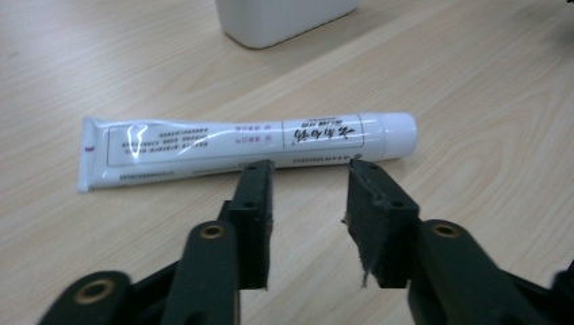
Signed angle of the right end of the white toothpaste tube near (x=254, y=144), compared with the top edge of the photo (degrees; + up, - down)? 4
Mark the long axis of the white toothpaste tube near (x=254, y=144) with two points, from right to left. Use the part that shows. (x=416, y=134) and (x=73, y=156)
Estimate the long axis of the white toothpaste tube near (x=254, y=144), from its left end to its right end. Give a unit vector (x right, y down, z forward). (1.00, -0.06, -0.02)
